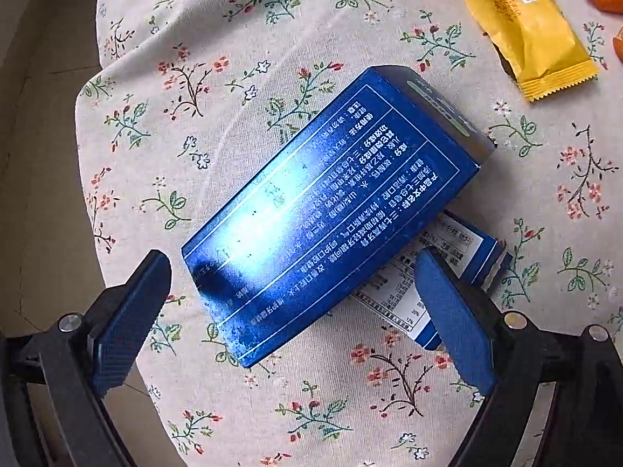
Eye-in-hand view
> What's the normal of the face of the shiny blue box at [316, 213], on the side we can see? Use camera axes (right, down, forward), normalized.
[-0.26, -0.05, -0.96]
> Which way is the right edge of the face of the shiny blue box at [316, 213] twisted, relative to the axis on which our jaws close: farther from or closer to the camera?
closer to the camera
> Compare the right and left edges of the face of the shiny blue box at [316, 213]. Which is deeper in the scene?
the left edge
